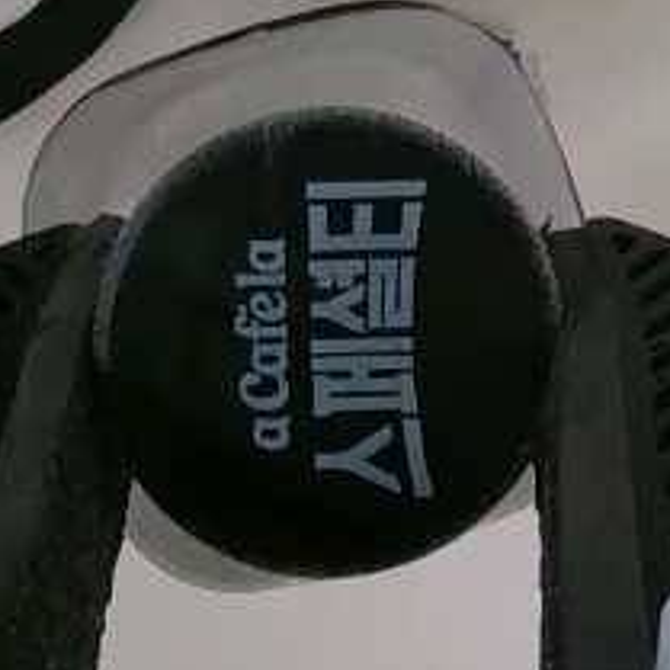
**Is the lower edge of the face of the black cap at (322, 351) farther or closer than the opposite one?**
Farther.

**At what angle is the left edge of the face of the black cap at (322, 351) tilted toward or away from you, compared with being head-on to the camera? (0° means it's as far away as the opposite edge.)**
4 degrees away from me.

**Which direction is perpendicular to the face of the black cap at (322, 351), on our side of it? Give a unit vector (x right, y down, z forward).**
[-0.05, 0.22, -0.97]

